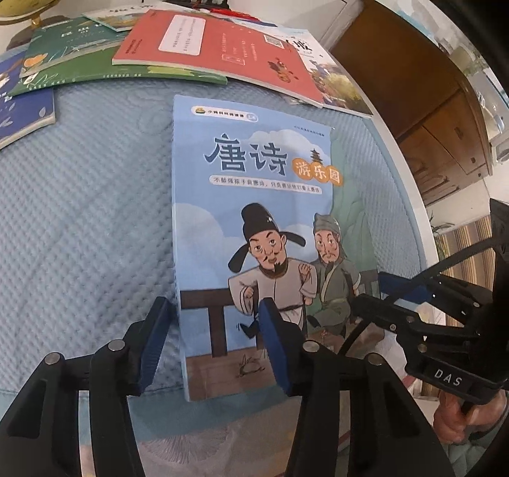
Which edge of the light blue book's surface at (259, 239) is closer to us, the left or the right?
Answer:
left
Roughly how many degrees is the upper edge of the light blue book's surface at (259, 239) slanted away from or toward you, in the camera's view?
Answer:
away by 16°
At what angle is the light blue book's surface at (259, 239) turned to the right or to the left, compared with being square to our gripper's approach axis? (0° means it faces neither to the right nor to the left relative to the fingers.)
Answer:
right by 13°
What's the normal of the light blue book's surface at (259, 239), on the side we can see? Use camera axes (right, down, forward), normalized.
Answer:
[0.38, -0.26, -0.89]
